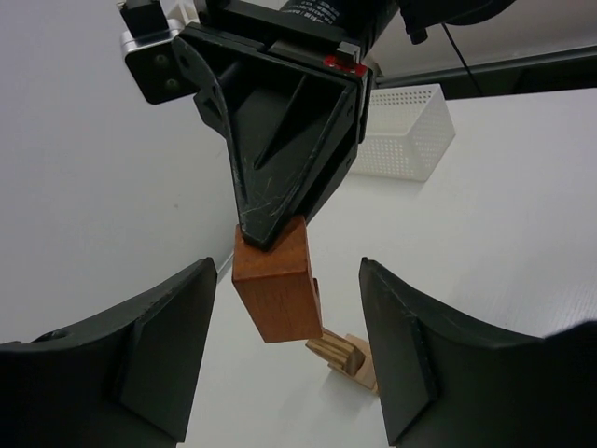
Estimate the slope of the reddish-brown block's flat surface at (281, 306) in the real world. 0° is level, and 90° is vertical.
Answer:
87 degrees.
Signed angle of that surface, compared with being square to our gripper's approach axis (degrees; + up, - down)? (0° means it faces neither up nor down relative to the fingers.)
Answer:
5
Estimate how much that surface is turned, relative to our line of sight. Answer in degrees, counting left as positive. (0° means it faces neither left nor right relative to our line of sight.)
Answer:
-3
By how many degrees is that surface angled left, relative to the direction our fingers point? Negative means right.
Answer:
-3
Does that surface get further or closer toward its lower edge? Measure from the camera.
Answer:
Further.
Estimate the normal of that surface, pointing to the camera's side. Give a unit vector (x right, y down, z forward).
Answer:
(0.05, 0.71, -0.71)
